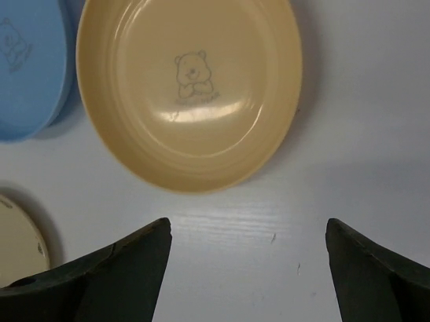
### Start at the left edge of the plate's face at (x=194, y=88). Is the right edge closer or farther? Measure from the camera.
closer

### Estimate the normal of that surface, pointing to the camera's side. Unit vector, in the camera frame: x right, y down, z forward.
(-0.42, 0.16, -0.89)

